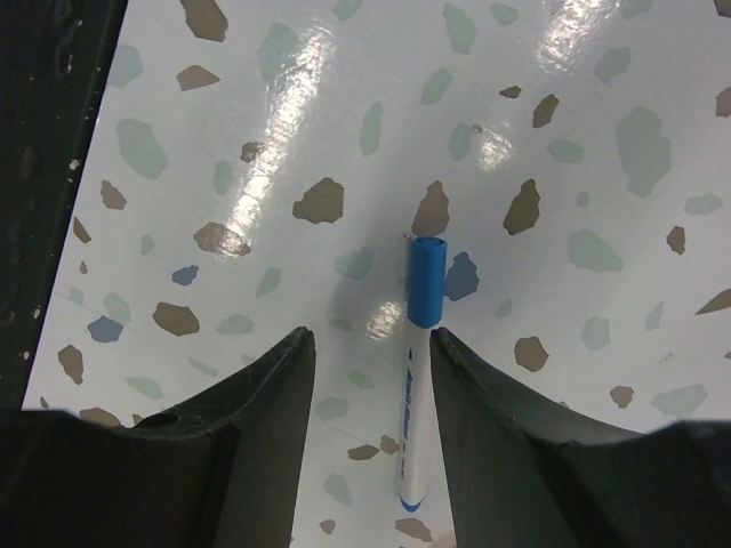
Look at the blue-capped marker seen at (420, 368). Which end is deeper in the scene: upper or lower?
the lower end

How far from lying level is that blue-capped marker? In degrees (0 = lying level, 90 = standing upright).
3 deg

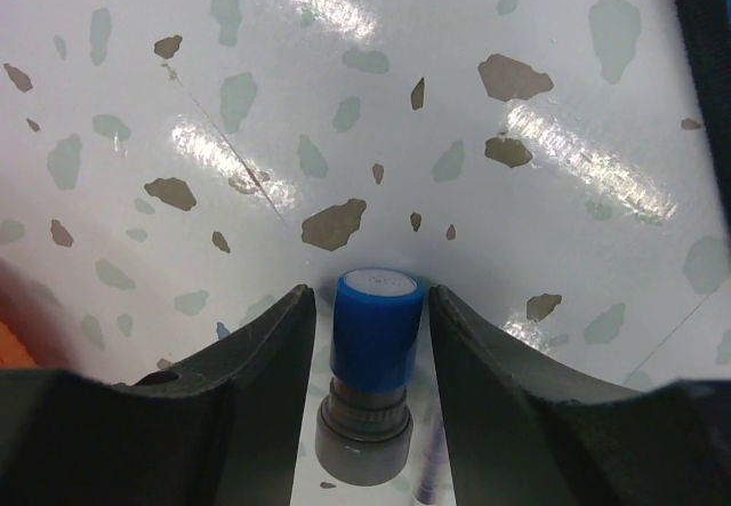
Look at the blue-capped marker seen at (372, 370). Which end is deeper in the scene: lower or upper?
the lower end

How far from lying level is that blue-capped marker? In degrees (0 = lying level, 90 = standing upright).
5 deg

